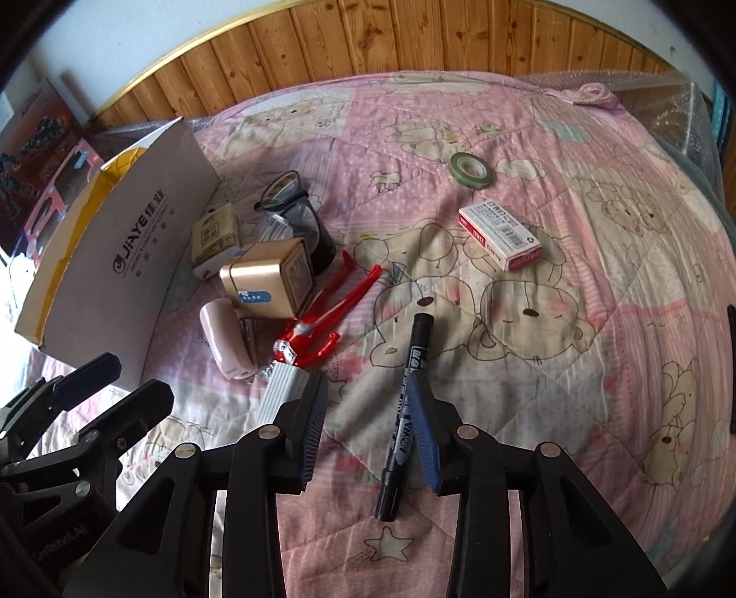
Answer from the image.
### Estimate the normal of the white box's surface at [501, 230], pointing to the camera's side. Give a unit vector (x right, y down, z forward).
[-0.23, -0.58, -0.78]

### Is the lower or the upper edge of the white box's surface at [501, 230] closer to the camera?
Lower

